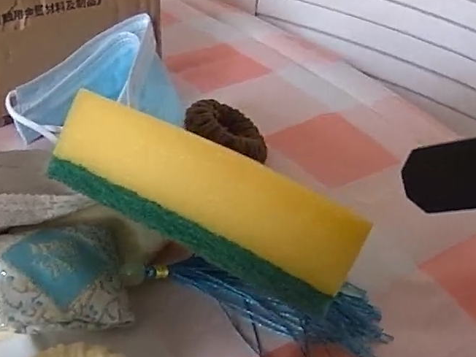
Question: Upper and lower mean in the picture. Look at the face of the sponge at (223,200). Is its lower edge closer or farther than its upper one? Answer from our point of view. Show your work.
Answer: Normal (right, down, forward): (-0.06, 0.11, -0.99)
Result: Farther.

